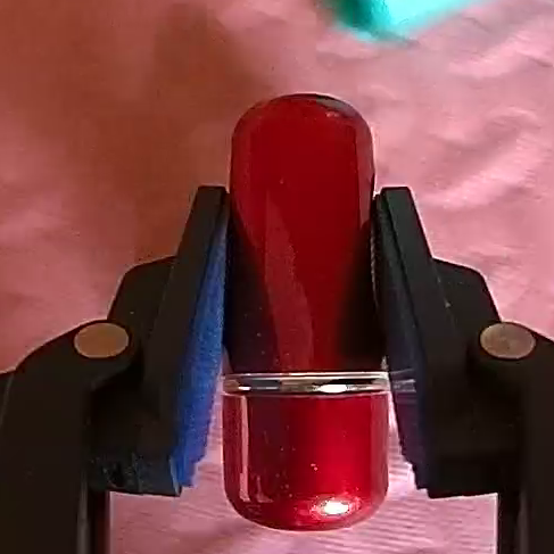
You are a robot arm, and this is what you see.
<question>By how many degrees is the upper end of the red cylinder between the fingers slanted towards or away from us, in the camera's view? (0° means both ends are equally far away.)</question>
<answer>away from us by 6°</answer>
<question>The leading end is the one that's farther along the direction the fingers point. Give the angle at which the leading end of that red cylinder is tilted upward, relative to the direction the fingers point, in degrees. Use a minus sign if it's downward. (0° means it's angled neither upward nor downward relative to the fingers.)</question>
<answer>46</answer>
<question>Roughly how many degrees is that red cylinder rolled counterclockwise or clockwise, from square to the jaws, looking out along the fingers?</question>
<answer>counterclockwise by 2°</answer>
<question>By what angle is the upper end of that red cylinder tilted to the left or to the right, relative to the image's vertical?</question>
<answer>to the left by 2°</answer>
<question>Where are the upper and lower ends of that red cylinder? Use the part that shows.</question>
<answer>[297, 96] and [309, 530]</answer>
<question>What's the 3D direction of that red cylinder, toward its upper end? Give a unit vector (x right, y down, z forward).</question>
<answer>x=-0.02, y=-0.99, z=0.14</answer>
